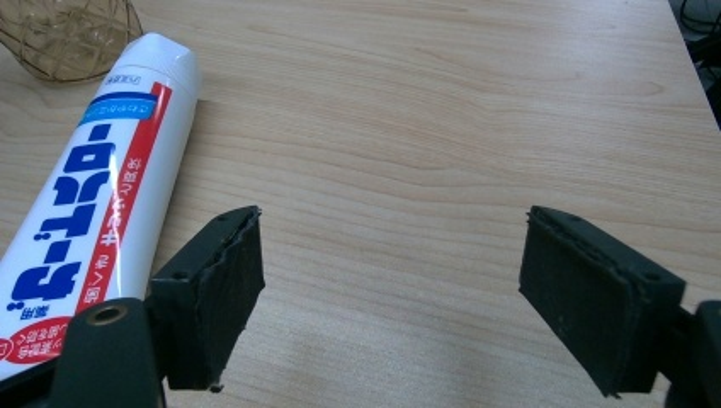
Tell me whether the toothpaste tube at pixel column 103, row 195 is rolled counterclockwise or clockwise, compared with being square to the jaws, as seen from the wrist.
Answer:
CW.
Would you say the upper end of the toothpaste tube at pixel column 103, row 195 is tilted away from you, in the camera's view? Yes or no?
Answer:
Yes.
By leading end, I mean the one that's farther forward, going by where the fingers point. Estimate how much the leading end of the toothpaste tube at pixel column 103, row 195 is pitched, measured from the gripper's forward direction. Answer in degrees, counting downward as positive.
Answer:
-46
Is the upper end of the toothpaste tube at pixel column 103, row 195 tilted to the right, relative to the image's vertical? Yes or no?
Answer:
Yes.
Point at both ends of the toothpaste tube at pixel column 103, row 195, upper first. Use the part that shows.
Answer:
column 176, row 42 and column 12, row 382
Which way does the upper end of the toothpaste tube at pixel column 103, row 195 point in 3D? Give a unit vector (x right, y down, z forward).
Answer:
[0.10, -0.89, 0.45]
